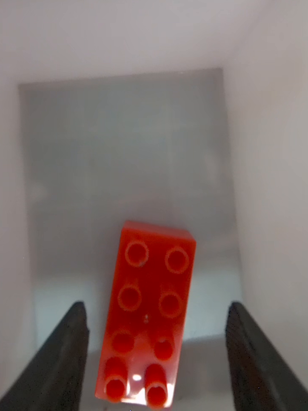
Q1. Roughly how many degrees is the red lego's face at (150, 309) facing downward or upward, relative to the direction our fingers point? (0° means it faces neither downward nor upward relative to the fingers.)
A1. Upward by 29 degrees.

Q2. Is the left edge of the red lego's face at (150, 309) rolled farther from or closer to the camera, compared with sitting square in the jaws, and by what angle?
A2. 0 degrees.

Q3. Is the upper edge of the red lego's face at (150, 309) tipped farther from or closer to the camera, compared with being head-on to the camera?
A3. Closer to the camera.

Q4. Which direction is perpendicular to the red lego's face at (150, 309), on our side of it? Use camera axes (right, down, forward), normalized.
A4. [0.00, 0.12, -0.99]

